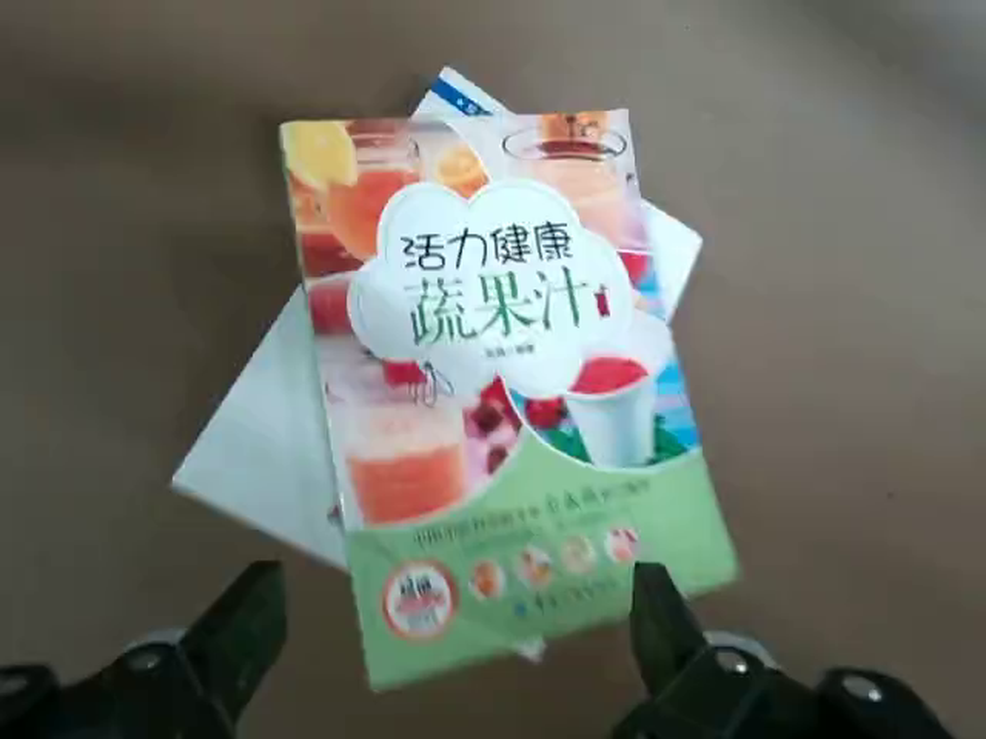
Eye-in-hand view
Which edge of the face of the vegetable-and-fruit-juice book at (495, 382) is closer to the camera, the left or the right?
Left.
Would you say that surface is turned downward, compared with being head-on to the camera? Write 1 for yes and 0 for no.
0
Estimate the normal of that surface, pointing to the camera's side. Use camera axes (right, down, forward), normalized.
[0.27, -0.25, -0.93]
